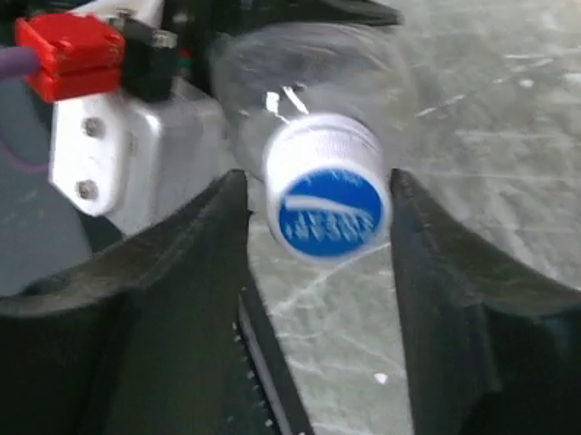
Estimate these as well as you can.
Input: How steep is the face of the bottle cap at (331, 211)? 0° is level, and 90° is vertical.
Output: 28 deg
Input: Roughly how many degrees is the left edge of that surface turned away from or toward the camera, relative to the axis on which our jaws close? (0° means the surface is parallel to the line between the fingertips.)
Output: toward the camera by 1 deg
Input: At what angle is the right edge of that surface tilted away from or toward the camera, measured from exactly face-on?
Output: 0 deg
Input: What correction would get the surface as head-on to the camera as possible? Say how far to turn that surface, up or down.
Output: turn it up by 30 deg
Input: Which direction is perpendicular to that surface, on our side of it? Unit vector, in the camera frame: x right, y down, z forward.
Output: (-0.06, 0.52, -0.86)
